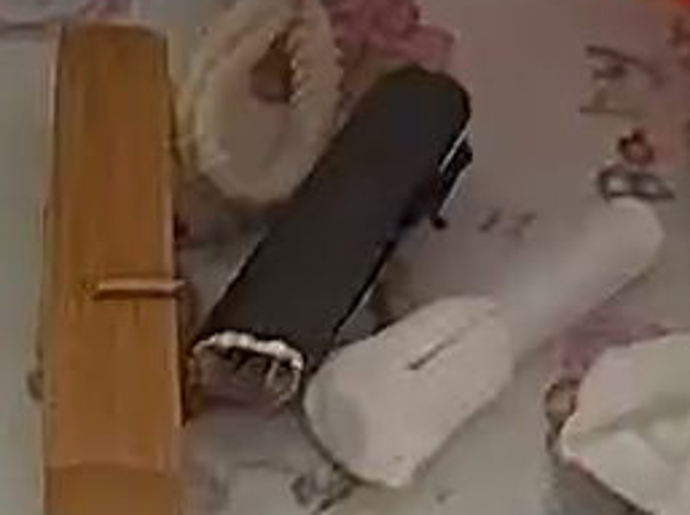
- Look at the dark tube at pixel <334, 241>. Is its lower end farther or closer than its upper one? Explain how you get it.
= Ends: lower <220, 407>; upper <447, 75>
Axis, upper to lower (right, down, forward): x=-0.45, y=0.67, z=-0.59
Result: Closer.
